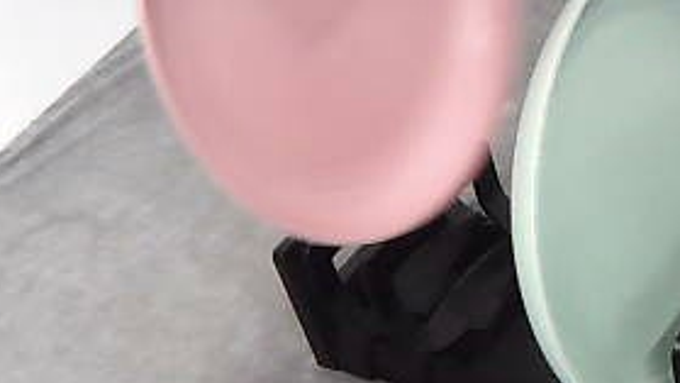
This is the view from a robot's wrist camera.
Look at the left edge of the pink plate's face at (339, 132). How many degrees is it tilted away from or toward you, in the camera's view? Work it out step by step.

Normal (right, down, forward): (-0.36, -0.09, -0.93)
Result: 21 degrees away from me

